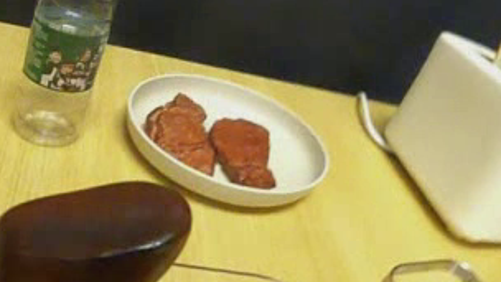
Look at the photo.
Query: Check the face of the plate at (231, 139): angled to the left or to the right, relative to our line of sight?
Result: To the right.
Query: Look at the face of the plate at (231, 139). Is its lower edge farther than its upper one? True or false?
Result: False.
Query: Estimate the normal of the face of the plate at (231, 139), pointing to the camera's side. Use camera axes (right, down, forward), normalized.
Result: [0.40, -0.79, -0.46]
